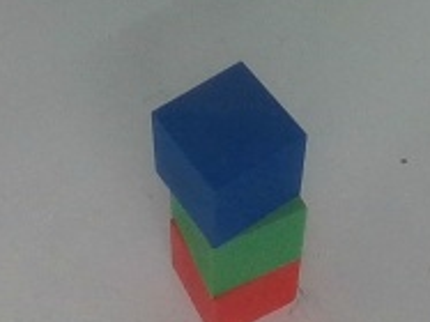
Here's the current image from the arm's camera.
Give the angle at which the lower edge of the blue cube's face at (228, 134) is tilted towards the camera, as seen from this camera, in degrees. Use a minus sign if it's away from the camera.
27
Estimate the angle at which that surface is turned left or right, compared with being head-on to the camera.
4 degrees left.
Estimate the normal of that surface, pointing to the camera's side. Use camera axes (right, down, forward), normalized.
(-0.07, -0.44, -0.90)
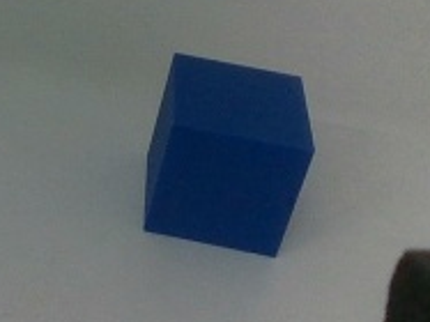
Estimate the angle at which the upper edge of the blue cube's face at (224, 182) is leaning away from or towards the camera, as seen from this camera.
41 degrees towards the camera.
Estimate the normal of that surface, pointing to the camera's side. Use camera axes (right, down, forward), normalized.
(0.04, 0.64, -0.77)
